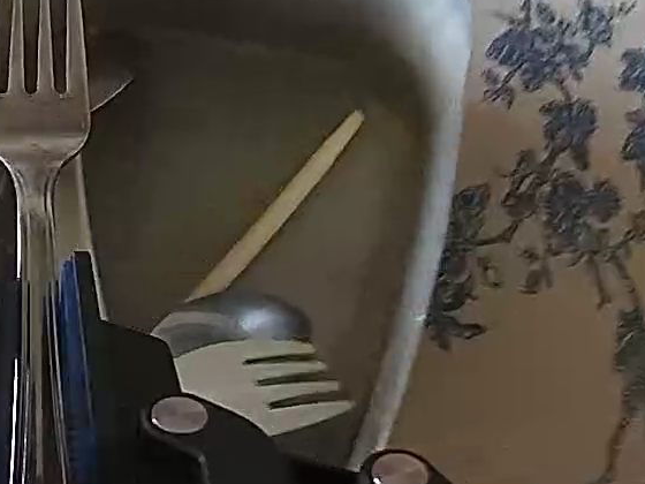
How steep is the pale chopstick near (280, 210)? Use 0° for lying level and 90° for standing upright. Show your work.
Ends: upper (360, 112); lower (195, 306)
Axis, lower to upper (right, down, forward): [0.59, -0.72, 0.37]
Up: [0.08, -0.43, -0.90]
Result: 2 degrees.
